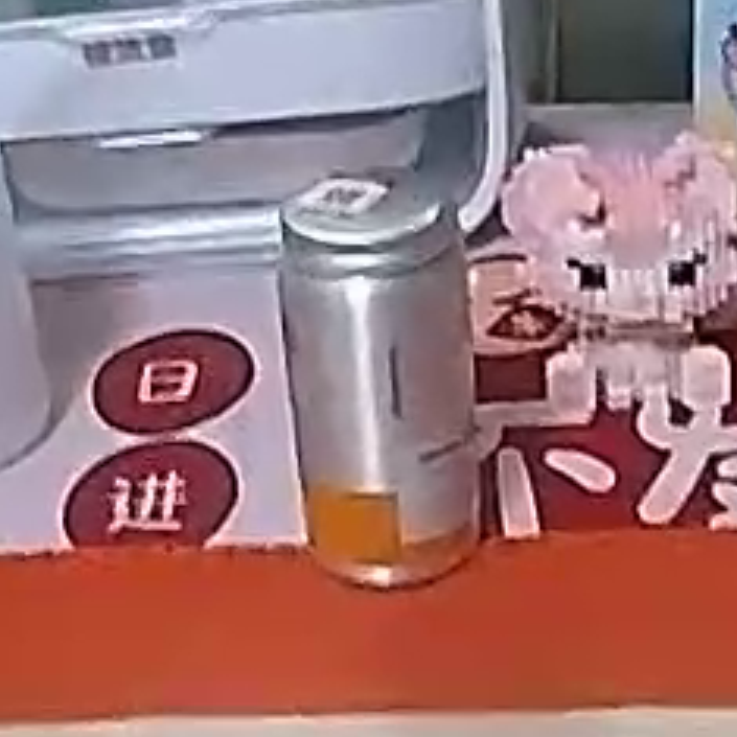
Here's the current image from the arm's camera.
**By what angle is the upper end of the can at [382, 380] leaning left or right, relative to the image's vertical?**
left by 7 deg

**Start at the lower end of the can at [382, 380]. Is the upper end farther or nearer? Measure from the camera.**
nearer

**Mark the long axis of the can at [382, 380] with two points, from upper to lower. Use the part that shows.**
[357, 176] and [407, 584]

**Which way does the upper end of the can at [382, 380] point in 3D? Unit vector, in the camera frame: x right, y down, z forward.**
(-0.12, -0.89, -0.43)

